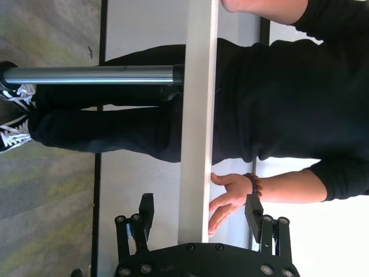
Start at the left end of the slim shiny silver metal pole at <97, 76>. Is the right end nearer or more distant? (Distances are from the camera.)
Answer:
Nearer
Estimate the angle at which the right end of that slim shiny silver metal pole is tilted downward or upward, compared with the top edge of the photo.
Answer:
0 deg
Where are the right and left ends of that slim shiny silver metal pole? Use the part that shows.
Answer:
<173, 75> and <3, 76>
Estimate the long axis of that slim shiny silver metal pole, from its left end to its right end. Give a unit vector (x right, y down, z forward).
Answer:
[0.97, 0.06, -0.23]
